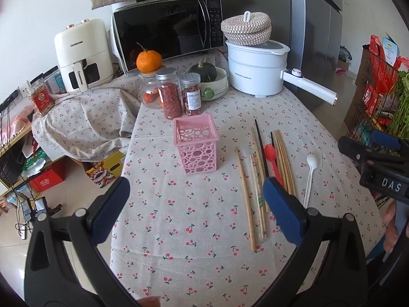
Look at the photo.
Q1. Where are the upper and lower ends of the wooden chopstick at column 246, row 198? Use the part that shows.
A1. column 236, row 146 and column 254, row 250

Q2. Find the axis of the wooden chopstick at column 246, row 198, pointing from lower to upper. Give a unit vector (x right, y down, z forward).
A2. x=-0.03, y=-0.75, z=0.66

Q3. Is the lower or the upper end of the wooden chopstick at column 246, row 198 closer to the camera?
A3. lower

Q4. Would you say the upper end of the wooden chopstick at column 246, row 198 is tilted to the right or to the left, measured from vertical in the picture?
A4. left

